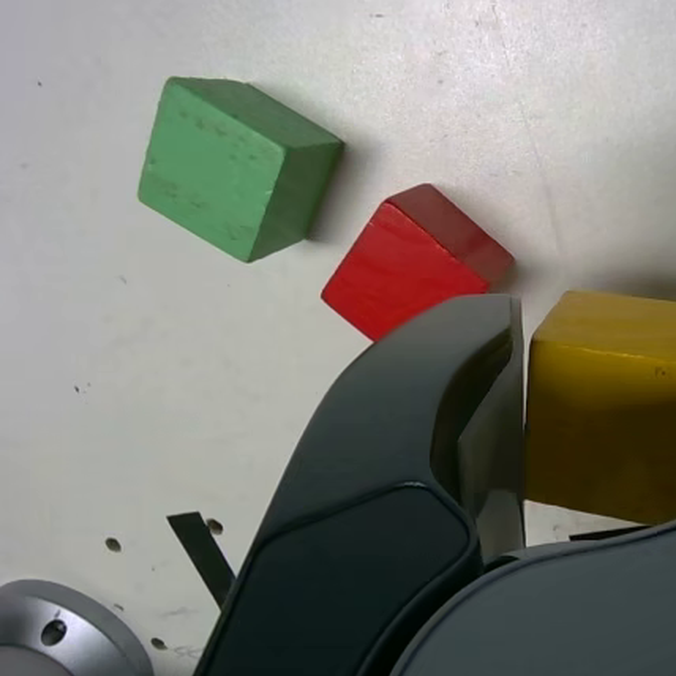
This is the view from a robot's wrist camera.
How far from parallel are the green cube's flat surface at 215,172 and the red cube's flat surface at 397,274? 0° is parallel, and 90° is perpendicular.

3 degrees

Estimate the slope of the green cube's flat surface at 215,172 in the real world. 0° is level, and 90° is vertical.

3 degrees

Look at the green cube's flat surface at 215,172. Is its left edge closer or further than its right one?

further

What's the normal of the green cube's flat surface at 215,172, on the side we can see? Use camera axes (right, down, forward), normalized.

(-0.37, 0.34, -0.87)

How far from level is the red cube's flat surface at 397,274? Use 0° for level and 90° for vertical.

1 degree

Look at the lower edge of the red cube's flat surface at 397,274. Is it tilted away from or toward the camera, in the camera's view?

away from the camera

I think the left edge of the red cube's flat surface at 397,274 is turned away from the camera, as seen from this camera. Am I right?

yep

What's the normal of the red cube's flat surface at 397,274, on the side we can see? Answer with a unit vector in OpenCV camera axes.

(-0.41, 0.36, -0.84)

